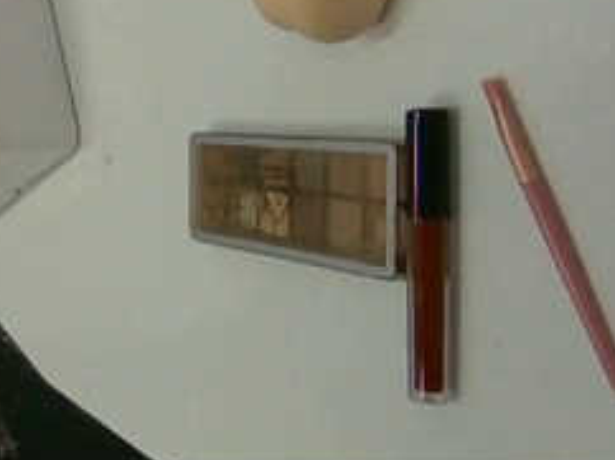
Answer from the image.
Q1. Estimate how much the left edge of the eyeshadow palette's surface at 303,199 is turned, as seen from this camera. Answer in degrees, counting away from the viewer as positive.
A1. 50

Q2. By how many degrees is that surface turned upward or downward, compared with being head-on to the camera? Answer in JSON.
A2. {"direction": "down", "degrees": 8}

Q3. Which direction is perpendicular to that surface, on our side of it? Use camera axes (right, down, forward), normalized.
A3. x=-0.76, y=0.10, z=-0.65

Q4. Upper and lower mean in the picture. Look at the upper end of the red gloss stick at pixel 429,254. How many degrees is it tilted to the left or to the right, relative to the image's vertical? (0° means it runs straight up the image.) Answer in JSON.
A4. {"direction": "none", "degrees": 0}

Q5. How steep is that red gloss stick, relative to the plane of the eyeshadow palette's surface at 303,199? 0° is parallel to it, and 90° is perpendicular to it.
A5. 1°.

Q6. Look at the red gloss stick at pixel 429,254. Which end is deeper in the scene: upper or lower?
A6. The lower end.

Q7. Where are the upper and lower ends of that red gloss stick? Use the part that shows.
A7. 429,110 and 428,401

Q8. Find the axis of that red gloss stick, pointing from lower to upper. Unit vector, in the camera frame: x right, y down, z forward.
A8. x=0.00, y=-0.99, z=-0.14

